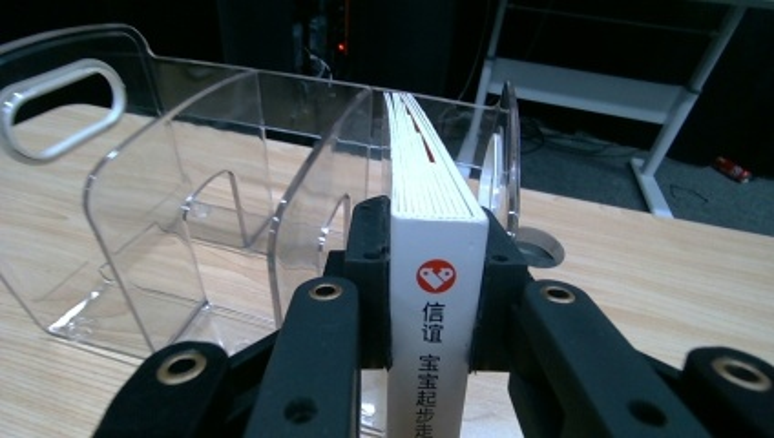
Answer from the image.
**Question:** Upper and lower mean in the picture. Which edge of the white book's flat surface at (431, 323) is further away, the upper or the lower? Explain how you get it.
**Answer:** Normal (right, down, forward): x=0.02, y=0.41, z=-0.91
Result: The lower edge.

